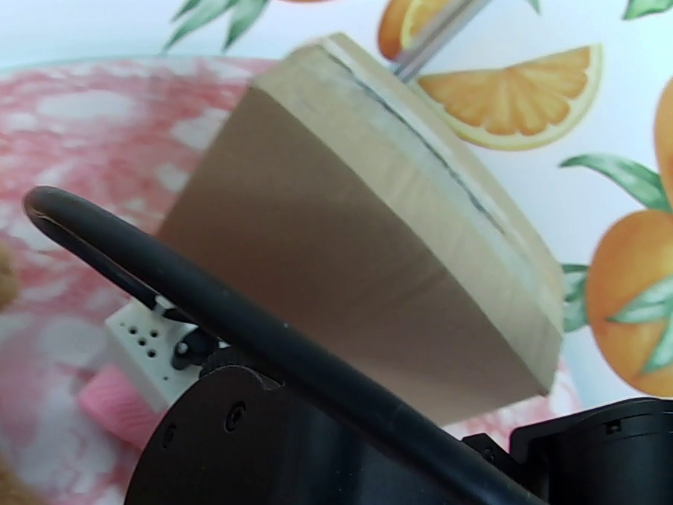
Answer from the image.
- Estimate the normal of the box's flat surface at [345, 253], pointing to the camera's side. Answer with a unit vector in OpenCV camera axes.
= x=-0.39, y=0.56, z=-0.73
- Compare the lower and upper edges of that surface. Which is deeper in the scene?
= Lower.
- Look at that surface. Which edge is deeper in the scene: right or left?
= Left.
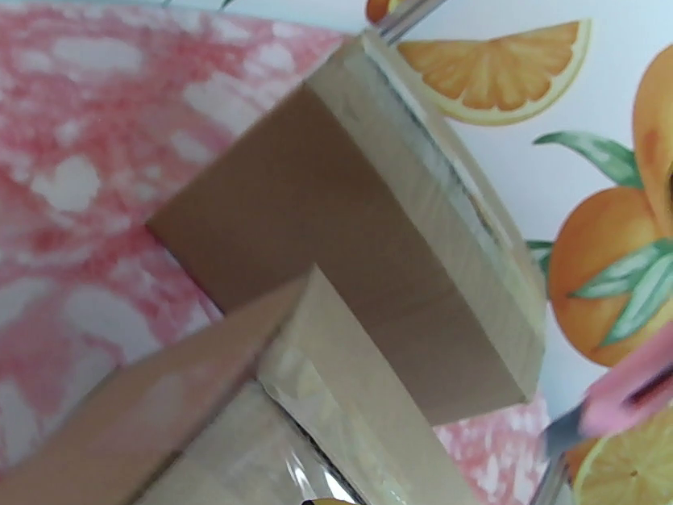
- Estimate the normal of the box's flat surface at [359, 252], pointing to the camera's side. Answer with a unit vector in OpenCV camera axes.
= x=-0.36, y=0.55, z=-0.76
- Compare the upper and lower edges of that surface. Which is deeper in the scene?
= Lower.
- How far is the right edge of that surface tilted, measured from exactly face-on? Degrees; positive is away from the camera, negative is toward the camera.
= -23
